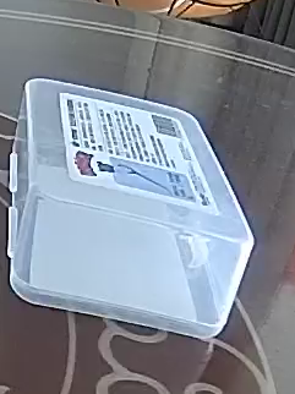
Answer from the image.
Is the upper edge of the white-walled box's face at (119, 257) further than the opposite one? no
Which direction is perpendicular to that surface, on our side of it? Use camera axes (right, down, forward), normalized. [0.14, 0.34, -0.93]
